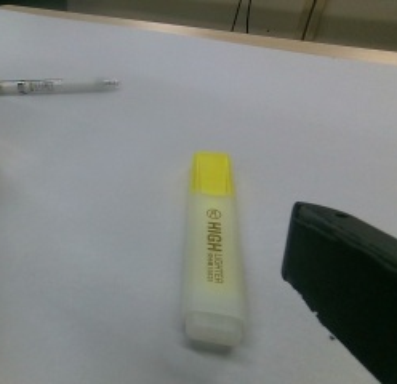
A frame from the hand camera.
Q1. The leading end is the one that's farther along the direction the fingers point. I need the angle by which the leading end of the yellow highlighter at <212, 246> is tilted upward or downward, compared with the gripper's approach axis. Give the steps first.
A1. Ends: upper <209, 150>; lower <216, 349>
Axis, lower to upper (right, down, forward): x=0.00, y=-0.65, z=0.76
Fingers: x=-0.28, y=-0.30, z=0.91
Result: 25 degrees up

